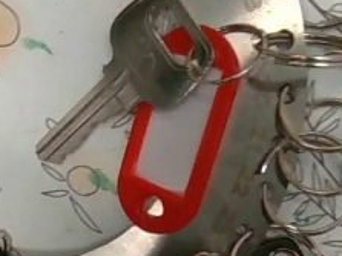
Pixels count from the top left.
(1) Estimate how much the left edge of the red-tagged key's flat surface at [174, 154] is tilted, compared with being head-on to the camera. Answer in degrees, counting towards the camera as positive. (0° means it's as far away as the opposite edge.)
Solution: -21
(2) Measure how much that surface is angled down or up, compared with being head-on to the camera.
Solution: Down by 4°.
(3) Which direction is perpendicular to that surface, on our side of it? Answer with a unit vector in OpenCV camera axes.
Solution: [-0.36, 0.03, -0.93]
